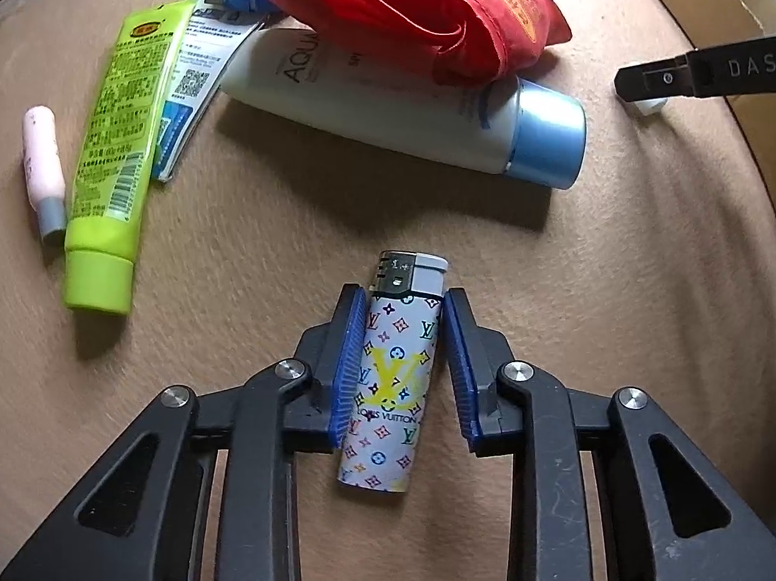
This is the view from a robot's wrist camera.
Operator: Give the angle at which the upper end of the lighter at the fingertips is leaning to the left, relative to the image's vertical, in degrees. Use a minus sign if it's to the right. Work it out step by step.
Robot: Ends: upper (415, 252); lower (371, 489)
Result: -11
